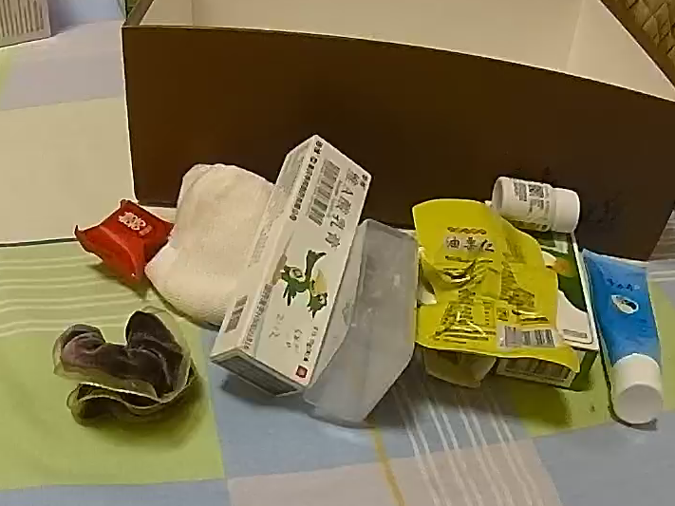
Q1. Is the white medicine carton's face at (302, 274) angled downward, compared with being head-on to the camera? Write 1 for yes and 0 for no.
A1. 0

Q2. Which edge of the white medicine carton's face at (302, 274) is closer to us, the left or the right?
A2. The left edge.

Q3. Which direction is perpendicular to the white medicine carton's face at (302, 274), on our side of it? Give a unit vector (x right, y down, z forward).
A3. (0.60, -0.30, -0.74)

